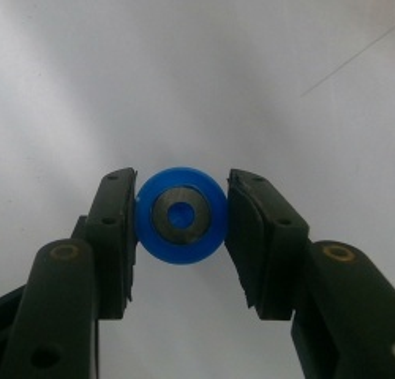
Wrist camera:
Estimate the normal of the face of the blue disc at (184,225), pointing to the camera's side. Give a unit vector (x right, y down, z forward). x=0.25, y=-0.08, z=-0.96
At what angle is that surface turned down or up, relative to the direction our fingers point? up by 22 degrees
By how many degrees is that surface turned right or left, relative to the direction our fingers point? right by 7 degrees
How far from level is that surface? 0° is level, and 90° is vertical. 8 degrees
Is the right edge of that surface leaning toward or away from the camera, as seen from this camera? away from the camera
